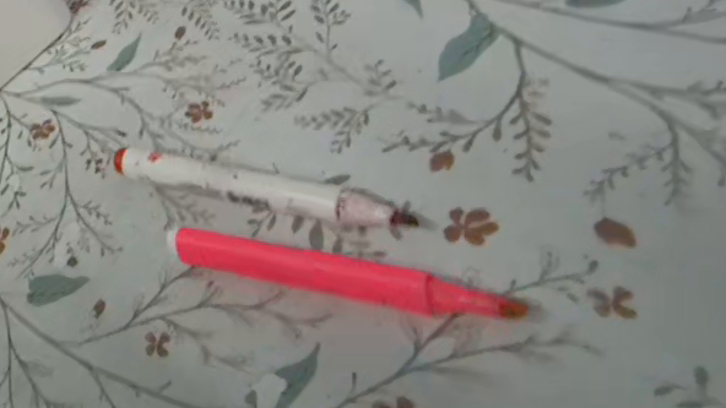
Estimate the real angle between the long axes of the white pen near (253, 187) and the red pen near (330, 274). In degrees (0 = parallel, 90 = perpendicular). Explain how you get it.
Ends: left (113, 158); right (419, 222)
Axis, right to left (right, down, forward): [-0.93, -0.13, 0.35]
Other ends: right (528, 314); left (169, 242)
Other axis, left to right: [0.94, 0.06, -0.34]
Result: 4 degrees
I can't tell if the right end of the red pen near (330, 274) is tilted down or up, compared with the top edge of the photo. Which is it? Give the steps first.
Ends: right (528, 314); left (169, 242)
Result: down
